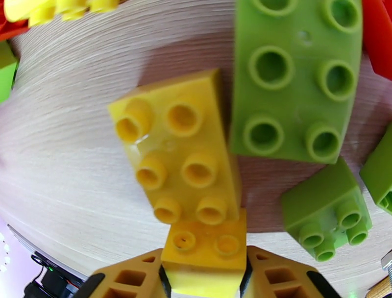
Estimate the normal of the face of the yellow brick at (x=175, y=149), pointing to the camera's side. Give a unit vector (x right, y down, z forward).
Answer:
(-0.20, 0.47, -0.86)
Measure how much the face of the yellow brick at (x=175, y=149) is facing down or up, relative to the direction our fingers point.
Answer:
3 degrees down.
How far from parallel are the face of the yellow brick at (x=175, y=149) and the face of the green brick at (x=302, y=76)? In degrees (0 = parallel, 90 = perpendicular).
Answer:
4 degrees.
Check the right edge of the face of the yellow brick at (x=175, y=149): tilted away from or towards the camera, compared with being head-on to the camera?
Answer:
Towards.
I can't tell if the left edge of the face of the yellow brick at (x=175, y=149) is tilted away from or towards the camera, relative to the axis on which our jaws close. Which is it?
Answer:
Away.
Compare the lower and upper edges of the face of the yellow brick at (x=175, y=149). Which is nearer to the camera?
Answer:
Upper.
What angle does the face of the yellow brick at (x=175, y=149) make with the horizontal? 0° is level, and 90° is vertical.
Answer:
3 degrees.
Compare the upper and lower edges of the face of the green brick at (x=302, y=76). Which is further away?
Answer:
Lower.
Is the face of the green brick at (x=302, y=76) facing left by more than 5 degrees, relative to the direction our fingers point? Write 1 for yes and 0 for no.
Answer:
1
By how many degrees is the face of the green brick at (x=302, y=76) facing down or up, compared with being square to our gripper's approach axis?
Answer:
4 degrees down.
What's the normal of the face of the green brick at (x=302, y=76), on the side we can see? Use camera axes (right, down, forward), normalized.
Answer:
(-0.27, 0.49, -0.83)
